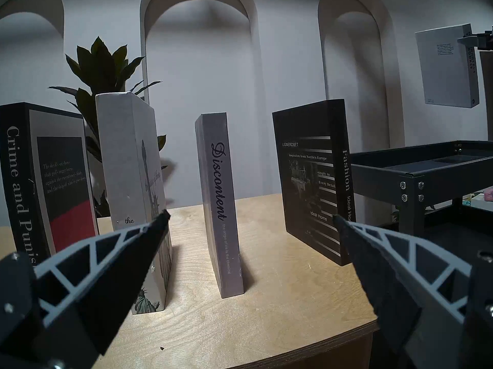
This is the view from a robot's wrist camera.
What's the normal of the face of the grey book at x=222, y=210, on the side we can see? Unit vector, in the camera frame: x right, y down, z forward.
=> x=0.21, y=0.18, z=-0.96
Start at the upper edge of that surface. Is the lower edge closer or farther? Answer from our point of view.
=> farther
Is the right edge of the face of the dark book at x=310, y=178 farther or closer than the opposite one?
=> closer
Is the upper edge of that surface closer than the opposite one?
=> yes
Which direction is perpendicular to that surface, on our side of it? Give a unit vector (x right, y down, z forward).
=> x=-0.93, y=0.20, z=-0.32
